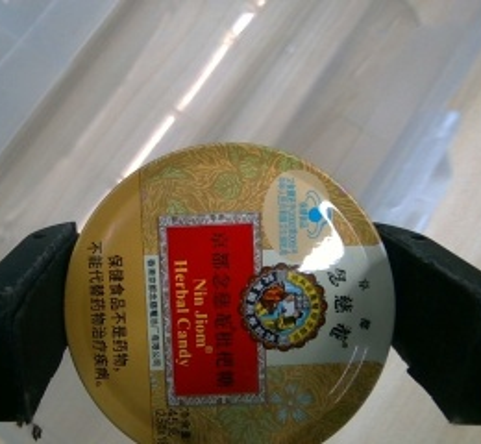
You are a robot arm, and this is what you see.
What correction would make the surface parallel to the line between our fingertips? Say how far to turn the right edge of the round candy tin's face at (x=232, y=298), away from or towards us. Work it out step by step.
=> Normal (right, down, forward): [0.11, -0.01, -0.99]
Line between the fingertips: [0.99, 0.00, 0.13]
Result: turn it away from us by 1°
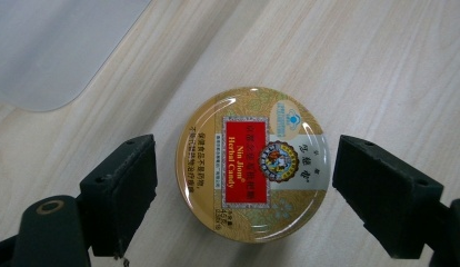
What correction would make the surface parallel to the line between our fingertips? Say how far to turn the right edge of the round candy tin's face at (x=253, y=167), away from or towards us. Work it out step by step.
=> Normal (right, down, forward): [0.03, -0.17, -0.99]
Line between the fingertips: [1.00, 0.00, 0.02]
Result: turn it towards us by 1°
